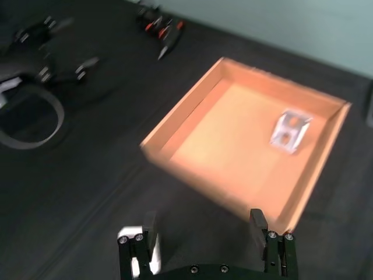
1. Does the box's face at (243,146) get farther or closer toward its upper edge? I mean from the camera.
Farther
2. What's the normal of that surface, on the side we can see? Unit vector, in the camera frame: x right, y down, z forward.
(-0.07, -0.56, -0.82)
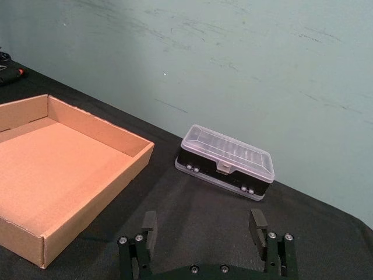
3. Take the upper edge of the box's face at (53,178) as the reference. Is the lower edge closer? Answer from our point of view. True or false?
True
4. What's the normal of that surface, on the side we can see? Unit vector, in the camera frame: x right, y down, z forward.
(0.31, -0.84, -0.45)
